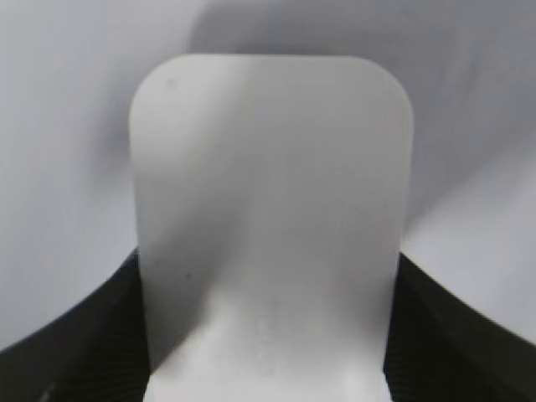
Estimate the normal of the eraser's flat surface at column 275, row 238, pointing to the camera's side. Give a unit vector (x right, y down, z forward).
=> x=0.01, y=0.25, z=-0.97
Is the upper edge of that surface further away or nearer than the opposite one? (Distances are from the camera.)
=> Nearer
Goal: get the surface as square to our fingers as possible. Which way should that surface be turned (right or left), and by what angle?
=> Turn it right by 1 degree
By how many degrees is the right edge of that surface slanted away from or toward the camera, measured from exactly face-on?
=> Away by 1 degree
